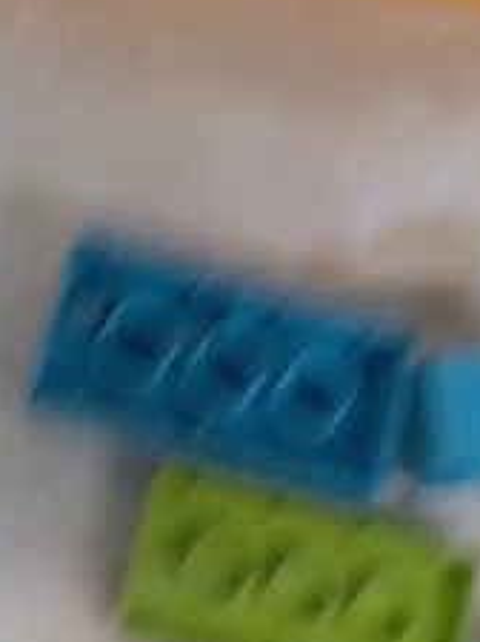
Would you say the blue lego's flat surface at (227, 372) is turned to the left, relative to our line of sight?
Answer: no
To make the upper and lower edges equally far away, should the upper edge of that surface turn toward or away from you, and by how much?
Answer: turn it 7° toward me
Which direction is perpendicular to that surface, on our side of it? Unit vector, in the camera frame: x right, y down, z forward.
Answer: [0.21, -0.17, -0.96]
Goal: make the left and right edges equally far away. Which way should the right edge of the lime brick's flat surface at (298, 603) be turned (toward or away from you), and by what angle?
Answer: turn it 16° toward me
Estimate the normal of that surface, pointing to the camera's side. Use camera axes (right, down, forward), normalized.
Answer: [0.23, -0.17, -0.96]
